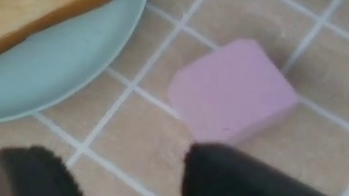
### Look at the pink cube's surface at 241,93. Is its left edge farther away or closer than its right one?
Closer

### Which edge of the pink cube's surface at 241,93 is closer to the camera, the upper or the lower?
The lower edge

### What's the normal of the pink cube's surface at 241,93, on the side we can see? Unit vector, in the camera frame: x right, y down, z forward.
[0.17, -0.33, -0.93]

